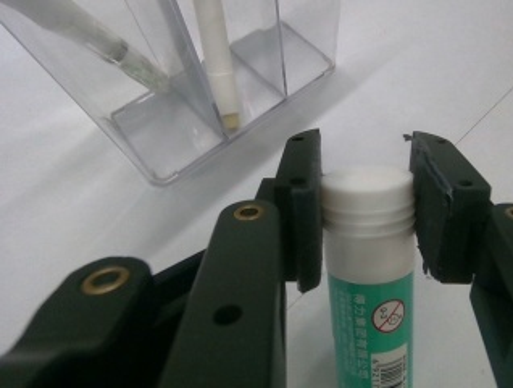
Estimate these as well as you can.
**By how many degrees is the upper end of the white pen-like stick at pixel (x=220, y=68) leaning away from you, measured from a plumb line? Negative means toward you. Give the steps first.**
Ends: upper (x=206, y=0); lower (x=233, y=128)
Axis, lower to upper (right, down, forward): [-0.07, -0.44, -0.90]
Up: [-0.15, -0.44, -0.89]
Result: -2

